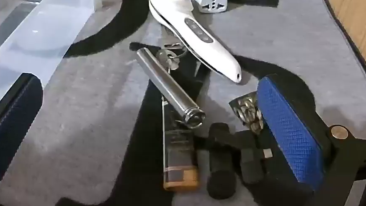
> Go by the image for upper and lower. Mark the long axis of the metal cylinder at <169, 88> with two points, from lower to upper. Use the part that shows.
<200, 125> and <138, 50>
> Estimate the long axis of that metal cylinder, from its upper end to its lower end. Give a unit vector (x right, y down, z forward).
(0.48, 0.59, -0.65)
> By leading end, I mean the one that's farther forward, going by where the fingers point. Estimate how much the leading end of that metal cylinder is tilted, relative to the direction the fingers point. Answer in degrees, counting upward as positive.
4
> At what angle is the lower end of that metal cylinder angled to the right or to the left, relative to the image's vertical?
right by 39°
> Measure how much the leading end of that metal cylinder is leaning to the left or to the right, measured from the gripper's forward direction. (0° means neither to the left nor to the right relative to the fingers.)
left by 22°
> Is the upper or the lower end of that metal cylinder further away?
upper
